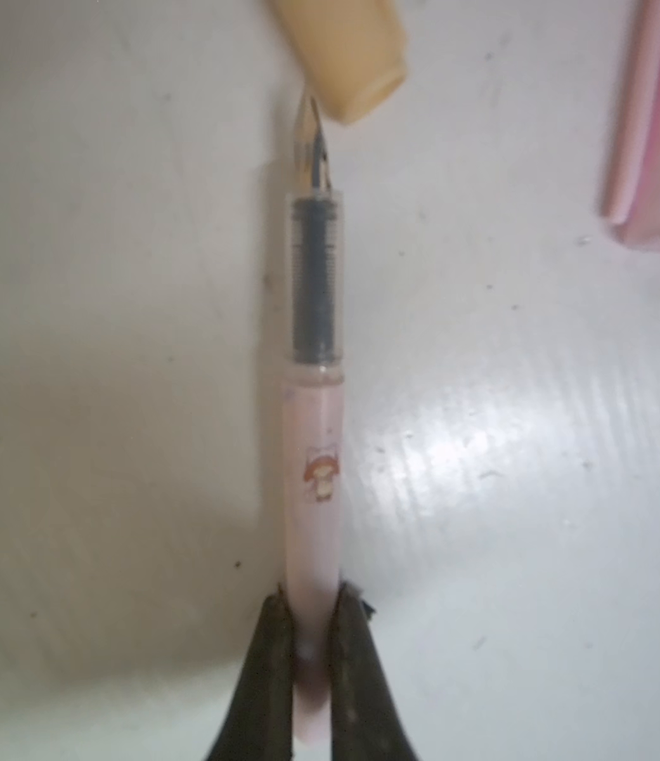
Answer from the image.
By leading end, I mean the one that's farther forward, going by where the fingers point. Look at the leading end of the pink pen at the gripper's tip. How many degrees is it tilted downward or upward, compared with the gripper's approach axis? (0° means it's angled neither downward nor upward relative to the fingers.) 75 degrees up.
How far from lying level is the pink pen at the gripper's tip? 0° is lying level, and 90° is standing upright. 2 degrees.
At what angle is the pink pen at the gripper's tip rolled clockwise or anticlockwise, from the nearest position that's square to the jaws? 0 degrees.
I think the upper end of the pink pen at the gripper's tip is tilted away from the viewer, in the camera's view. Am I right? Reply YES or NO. NO
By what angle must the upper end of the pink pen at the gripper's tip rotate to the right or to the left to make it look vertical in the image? 0 degrees.
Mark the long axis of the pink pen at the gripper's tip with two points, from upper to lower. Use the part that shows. (314, 90) and (311, 739)
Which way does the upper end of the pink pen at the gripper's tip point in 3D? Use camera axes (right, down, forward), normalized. x=0.01, y=-0.98, z=-0.21
